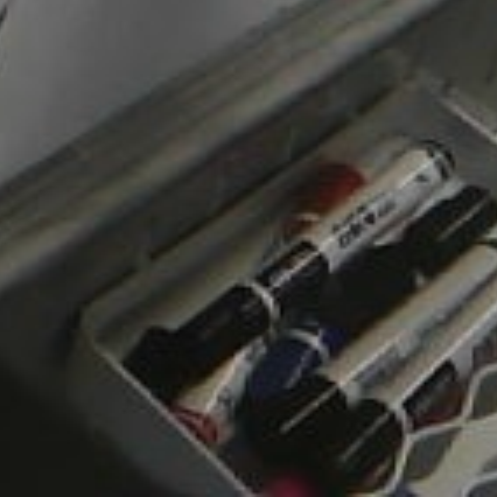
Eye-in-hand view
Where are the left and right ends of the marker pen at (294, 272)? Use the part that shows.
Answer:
(142, 389) and (449, 155)
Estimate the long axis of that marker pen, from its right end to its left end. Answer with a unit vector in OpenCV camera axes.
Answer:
x=-0.58, y=0.44, z=-0.68
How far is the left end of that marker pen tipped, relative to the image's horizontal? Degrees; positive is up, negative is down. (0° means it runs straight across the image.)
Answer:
-37
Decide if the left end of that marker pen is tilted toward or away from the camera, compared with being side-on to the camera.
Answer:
Toward
